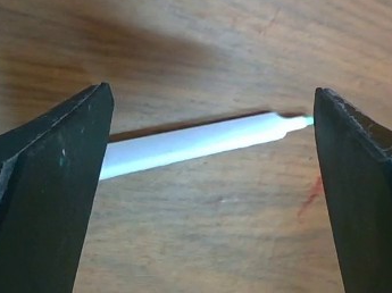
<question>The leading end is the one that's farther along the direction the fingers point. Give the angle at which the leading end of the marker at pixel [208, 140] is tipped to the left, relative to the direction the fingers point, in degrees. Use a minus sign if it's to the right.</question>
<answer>-70</answer>
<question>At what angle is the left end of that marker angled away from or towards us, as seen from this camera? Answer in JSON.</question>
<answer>{"direction": "towards", "degrees": 19}</answer>
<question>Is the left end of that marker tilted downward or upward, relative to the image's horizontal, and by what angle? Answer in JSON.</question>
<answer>{"direction": "down", "degrees": 12}</answer>
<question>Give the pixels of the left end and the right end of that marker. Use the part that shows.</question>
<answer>[98, 163] and [313, 117]</answer>
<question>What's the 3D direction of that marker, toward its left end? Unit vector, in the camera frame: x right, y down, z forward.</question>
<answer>[-0.94, 0.19, -0.28]</answer>
